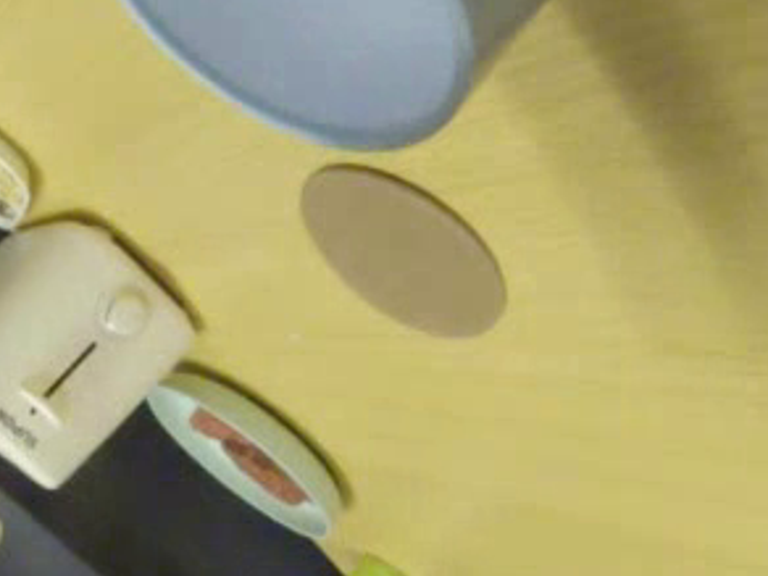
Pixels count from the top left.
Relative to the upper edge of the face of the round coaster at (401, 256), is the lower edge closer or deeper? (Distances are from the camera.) Deeper
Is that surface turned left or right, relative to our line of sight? Left
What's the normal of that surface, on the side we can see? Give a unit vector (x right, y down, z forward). (-0.54, 0.69, -0.49)
